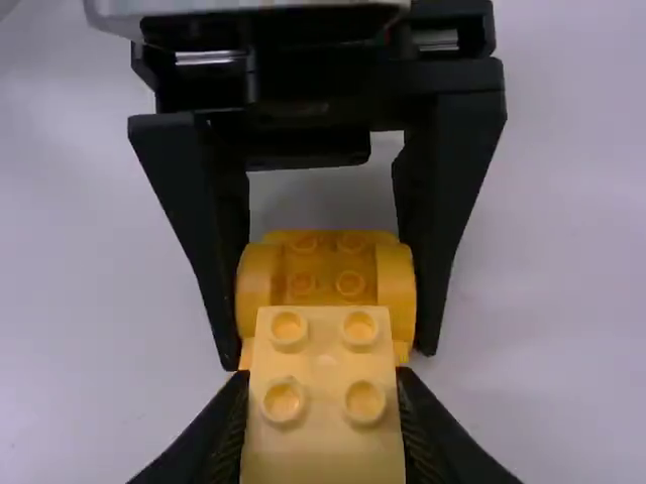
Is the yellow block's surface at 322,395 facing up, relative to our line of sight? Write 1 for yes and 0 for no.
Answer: 1
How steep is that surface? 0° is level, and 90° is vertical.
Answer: 6 degrees
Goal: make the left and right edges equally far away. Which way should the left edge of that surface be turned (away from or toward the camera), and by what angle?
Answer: 0 degrees
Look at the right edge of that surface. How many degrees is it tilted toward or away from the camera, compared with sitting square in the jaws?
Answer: away by 1 degree
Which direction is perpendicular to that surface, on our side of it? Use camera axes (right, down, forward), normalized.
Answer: [0.00, -0.63, -0.78]
